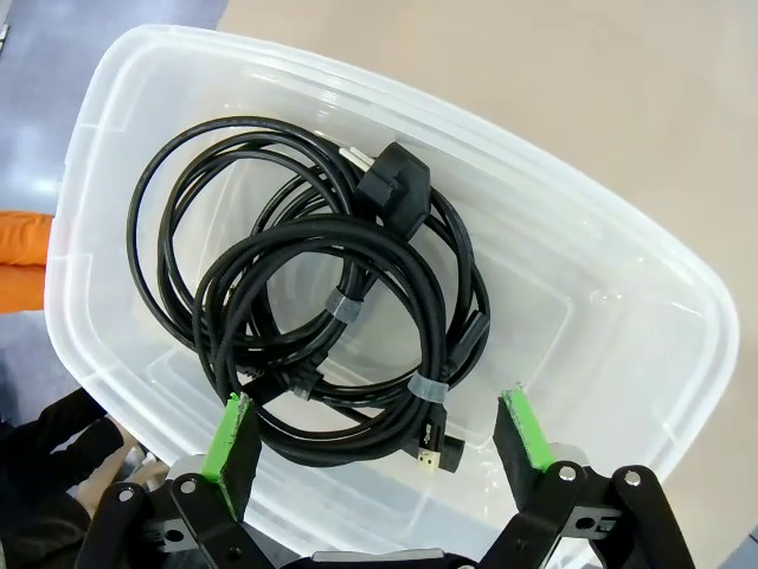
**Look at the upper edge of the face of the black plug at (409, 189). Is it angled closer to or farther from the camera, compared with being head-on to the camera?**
closer

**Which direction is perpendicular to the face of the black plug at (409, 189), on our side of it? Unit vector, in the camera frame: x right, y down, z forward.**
(0.05, 0.54, -0.84)

